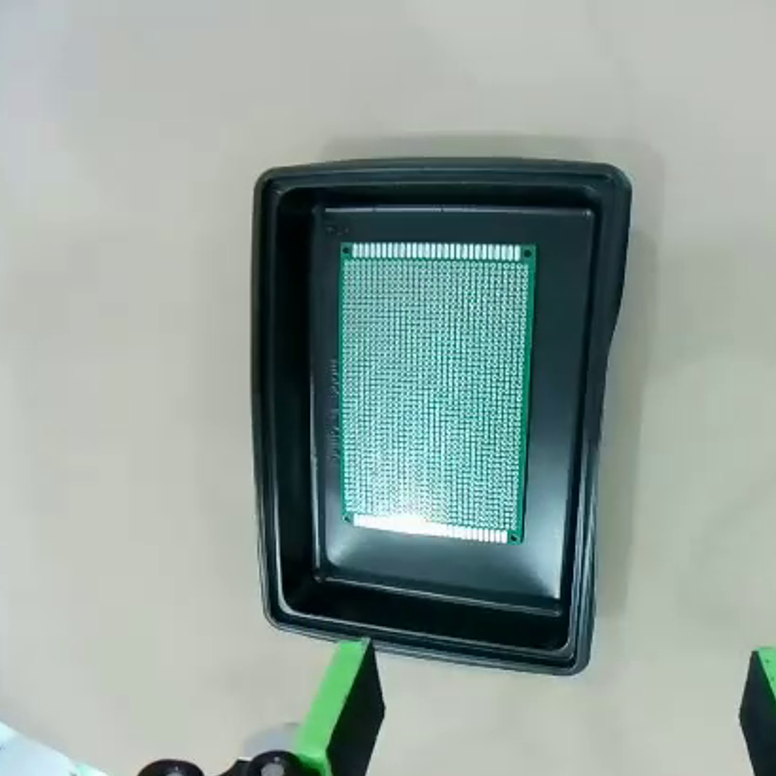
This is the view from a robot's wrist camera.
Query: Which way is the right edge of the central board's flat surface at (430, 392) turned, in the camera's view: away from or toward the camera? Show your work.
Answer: Normal (right, down, forward): x=-0.37, y=0.15, z=-0.92
Result: Toward
